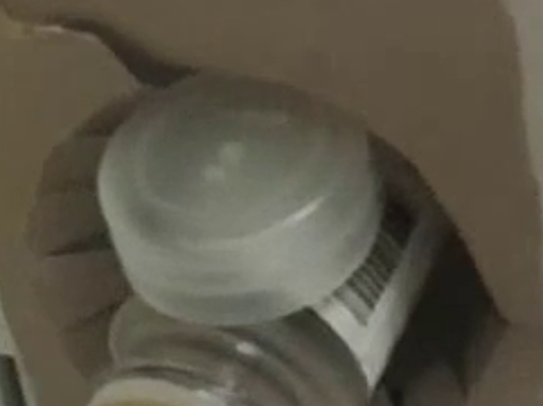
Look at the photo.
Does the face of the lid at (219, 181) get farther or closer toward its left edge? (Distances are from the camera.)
farther

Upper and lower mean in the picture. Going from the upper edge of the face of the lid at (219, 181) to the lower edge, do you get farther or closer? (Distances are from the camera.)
closer

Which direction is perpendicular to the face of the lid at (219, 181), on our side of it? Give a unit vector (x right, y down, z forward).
(-0.30, -0.43, -0.85)

